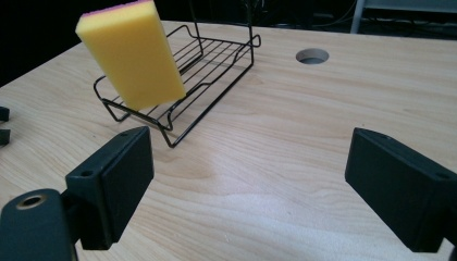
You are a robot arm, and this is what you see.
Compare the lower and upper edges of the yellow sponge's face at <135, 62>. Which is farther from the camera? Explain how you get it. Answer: Normal (right, down, forward): (0.24, 0.77, -0.59)
Result: lower
